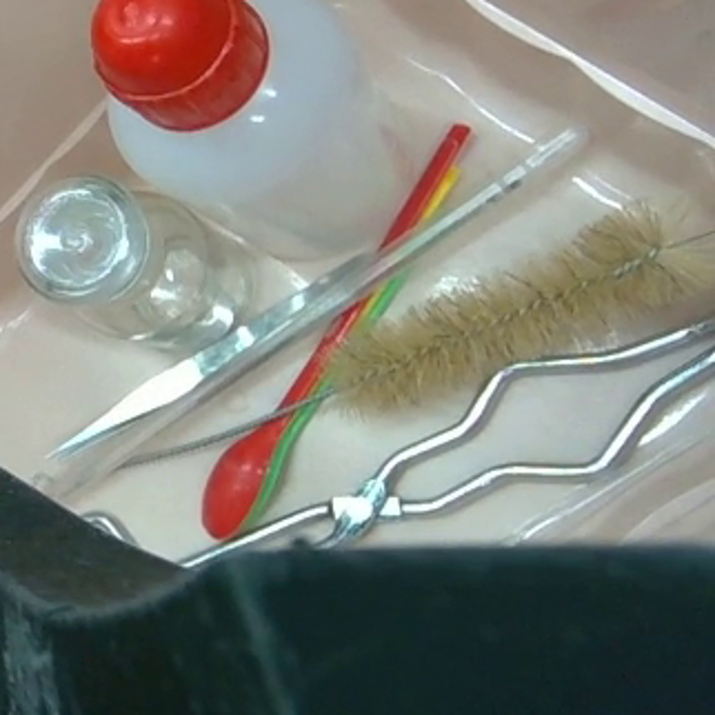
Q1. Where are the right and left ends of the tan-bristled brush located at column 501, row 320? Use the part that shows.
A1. column 714, row 230 and column 327, row 396

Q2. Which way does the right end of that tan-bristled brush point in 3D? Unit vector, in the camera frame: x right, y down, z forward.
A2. x=0.87, y=-0.47, z=-0.13

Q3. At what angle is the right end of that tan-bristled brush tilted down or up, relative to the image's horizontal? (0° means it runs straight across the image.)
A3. 23° up

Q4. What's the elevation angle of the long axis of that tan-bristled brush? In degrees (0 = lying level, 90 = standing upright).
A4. 2°

